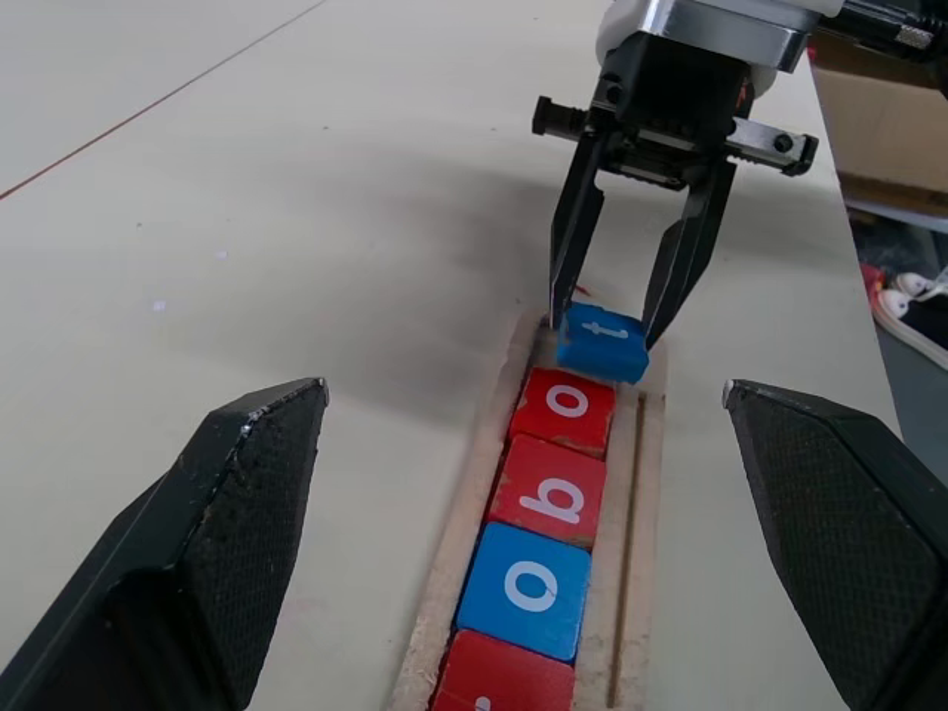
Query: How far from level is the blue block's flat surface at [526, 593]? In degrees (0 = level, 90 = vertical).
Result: 0 degrees
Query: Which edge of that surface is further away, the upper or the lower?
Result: The upper edge
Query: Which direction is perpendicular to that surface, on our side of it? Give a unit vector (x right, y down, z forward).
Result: (0.10, -0.68, -0.73)
